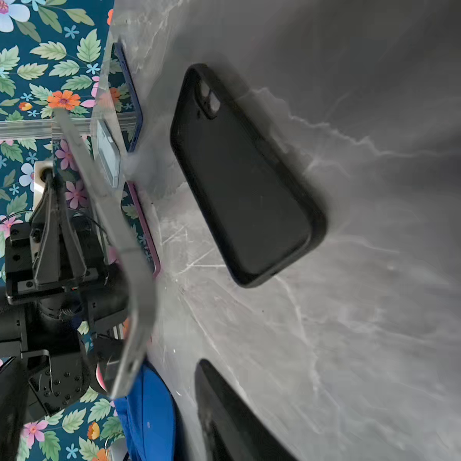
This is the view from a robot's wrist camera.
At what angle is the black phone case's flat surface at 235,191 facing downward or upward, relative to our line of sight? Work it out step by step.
Normal (right, down, forward): [-0.81, 0.14, -0.57]
Result: 8° down
